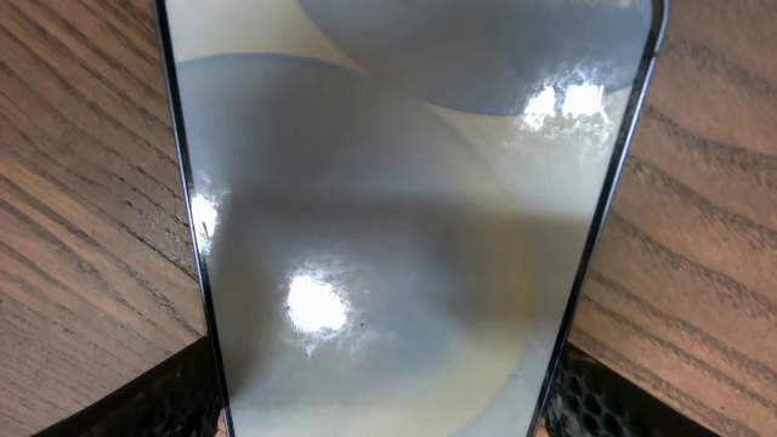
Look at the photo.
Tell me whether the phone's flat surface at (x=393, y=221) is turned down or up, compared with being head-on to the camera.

down

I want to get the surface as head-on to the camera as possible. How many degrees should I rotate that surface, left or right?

0°

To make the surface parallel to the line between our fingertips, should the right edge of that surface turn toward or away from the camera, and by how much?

turn it 1° away from the camera

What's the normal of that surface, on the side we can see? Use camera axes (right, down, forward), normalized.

[-0.02, 0.39, -0.92]

